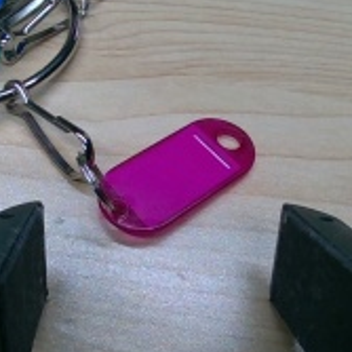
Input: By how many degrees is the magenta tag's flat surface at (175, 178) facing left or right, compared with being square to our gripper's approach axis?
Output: 3 degrees right
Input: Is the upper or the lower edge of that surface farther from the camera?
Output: upper
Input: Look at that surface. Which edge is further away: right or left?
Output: right
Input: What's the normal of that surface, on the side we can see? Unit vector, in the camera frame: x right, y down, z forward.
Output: x=0.14, y=-0.55, z=-0.82
